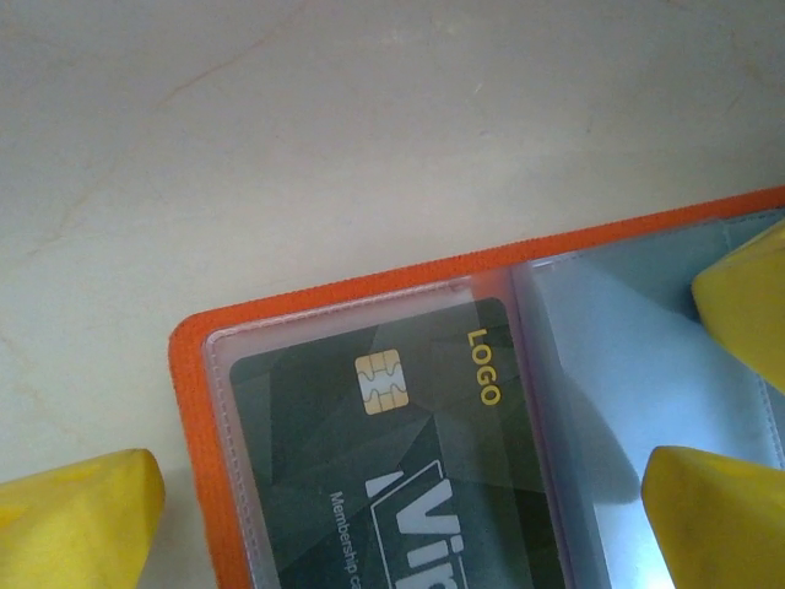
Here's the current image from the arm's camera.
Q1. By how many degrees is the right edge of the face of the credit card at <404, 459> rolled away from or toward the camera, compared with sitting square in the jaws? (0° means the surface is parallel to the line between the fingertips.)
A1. 6° away from the camera

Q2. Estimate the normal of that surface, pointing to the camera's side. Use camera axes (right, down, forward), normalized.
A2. [0.09, -0.02, -1.00]

